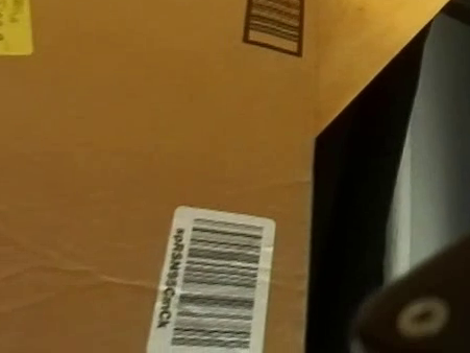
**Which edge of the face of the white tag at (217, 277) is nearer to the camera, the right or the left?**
the left edge

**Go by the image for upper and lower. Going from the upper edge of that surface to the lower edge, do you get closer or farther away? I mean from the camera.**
closer

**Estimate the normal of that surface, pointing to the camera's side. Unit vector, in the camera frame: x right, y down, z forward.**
(0.35, -0.50, -0.79)

